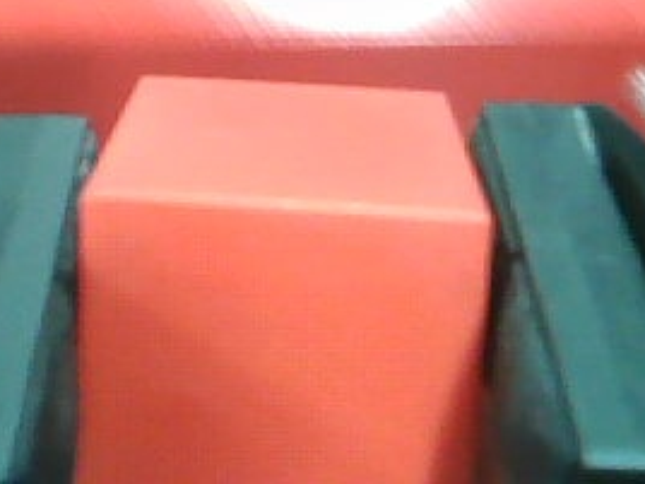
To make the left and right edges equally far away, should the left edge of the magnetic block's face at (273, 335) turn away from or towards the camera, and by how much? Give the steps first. Normal (right, down, forward): x=-0.05, y=0.48, z=-0.88
Result: turn it 6° towards the camera
